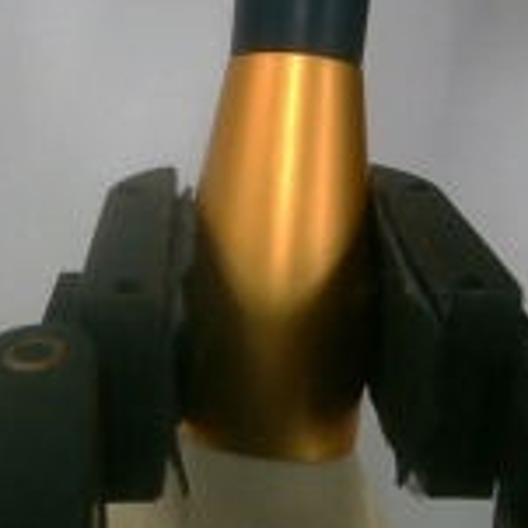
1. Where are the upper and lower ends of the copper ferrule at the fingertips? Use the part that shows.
column 296, row 53 and column 268, row 457
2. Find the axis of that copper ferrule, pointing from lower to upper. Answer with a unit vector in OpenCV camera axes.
[0.07, -0.98, -0.19]
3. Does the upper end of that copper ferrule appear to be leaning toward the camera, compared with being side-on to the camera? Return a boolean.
true
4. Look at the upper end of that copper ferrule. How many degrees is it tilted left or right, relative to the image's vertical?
4° right
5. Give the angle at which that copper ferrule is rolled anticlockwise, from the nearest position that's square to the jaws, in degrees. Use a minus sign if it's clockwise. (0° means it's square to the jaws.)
-3
